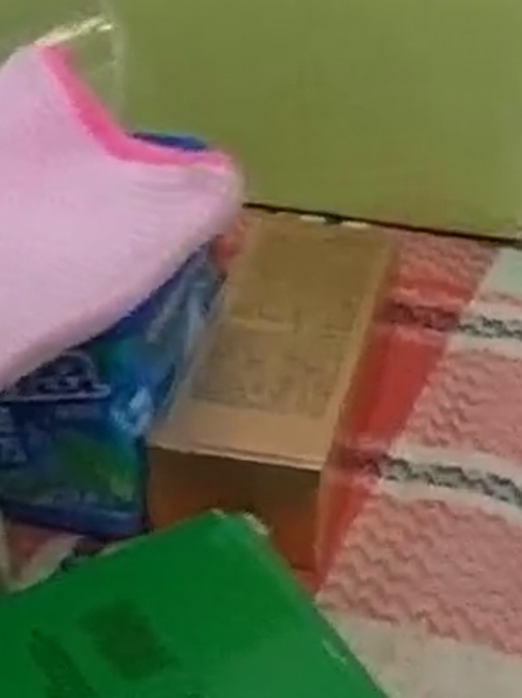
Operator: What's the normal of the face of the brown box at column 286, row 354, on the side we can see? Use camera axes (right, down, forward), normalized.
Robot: [-0.01, -0.83, -0.56]
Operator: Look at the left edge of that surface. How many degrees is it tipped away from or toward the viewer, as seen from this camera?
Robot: 0 degrees.
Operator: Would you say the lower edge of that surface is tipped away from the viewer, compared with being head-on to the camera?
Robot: No.
